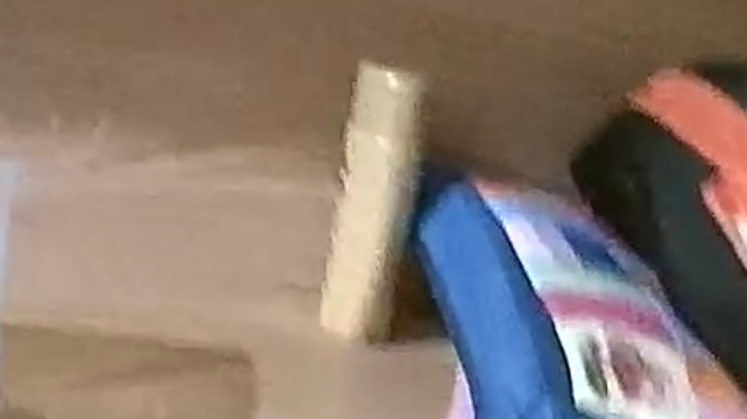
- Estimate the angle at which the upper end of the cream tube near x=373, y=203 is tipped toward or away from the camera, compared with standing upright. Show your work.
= Ends: upper x=394, y=68; lower x=349, y=339
Axis, lower to upper (right, down, forward): [0.18, -0.94, -0.29]
Up: [0.18, -0.95, -0.26]
Result: Toward by 2 degrees
